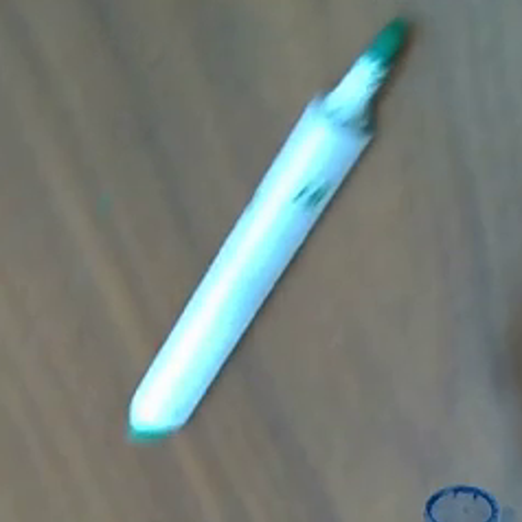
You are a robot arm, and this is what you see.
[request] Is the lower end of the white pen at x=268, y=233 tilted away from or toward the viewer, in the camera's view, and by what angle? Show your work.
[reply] Ends: lower x=139, y=442; upper x=402, y=20
Axis, upper to lower (right, down, forward): (-0.46, 0.73, 0.51)
Result: 31 degrees away.
